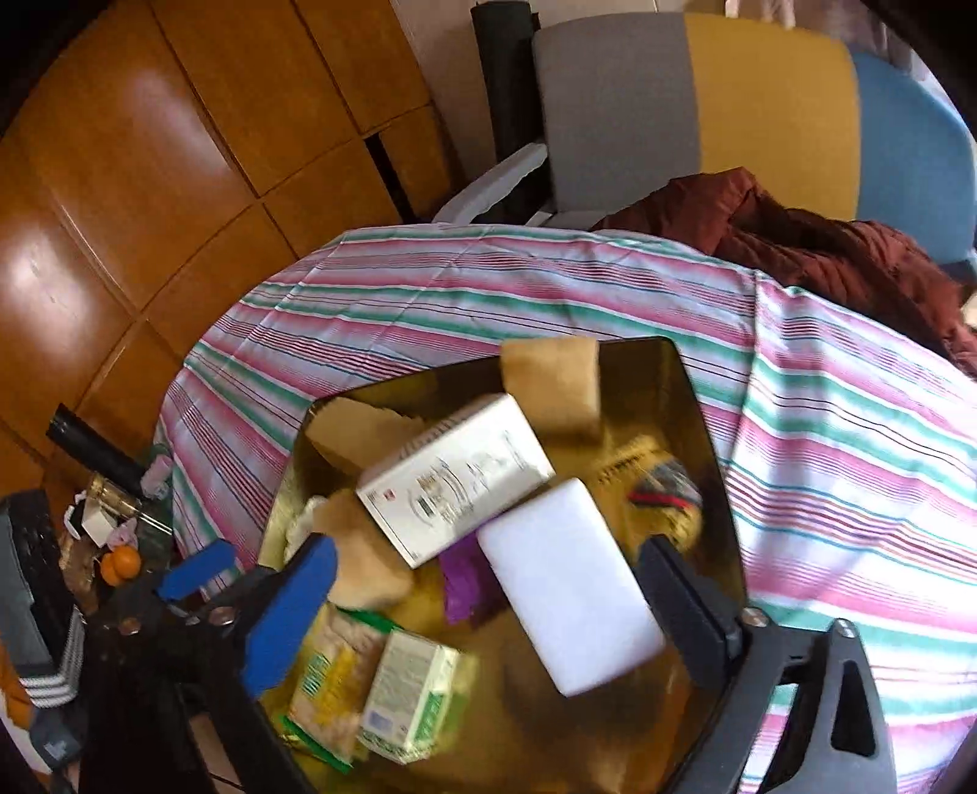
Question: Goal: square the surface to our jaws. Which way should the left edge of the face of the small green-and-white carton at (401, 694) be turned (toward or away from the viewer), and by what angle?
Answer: turn it toward the viewer by 17°

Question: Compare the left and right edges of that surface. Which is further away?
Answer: the left edge

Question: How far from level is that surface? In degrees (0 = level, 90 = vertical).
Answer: 2°

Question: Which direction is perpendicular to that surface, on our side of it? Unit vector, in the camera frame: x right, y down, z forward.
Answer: x=-0.29, y=-0.64, z=-0.72

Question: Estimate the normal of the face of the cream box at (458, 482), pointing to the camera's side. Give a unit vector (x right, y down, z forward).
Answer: x=0.23, y=-0.07, z=-0.97

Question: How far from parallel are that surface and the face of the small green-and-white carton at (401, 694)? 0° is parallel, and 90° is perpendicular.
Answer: 48°

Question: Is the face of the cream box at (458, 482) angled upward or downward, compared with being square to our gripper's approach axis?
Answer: upward

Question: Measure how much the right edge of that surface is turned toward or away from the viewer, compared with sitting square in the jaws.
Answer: away from the viewer by 13°

